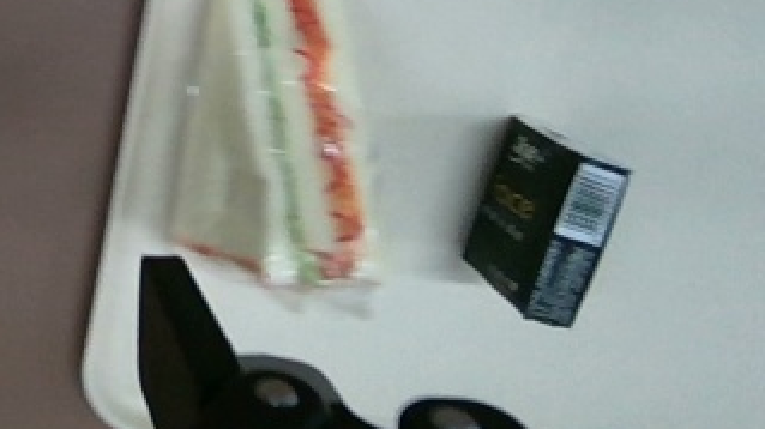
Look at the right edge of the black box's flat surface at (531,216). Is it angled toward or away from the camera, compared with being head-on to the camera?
toward
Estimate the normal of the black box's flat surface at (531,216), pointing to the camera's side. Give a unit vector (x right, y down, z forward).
[-0.84, -0.21, -0.50]
